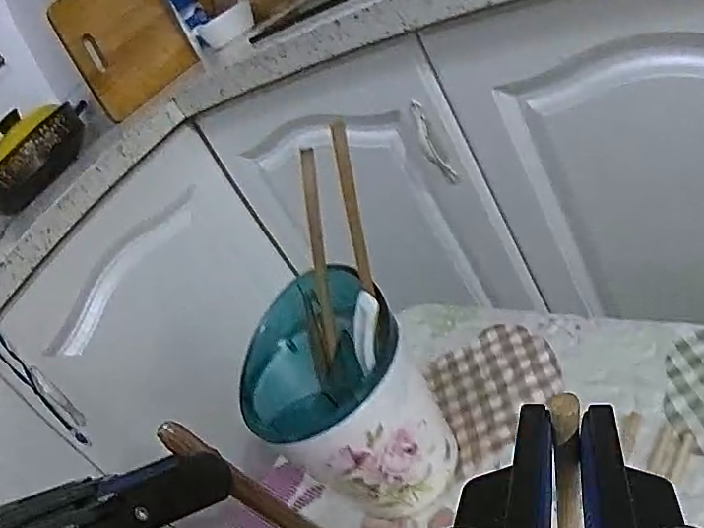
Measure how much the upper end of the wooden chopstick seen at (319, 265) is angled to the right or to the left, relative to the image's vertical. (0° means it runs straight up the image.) left by 7°
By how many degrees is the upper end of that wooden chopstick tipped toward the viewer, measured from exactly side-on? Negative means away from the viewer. 7
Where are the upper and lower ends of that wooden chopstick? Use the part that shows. (307, 147) and (337, 382)
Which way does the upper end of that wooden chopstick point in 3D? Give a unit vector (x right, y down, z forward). (-0.12, -0.99, -0.12)
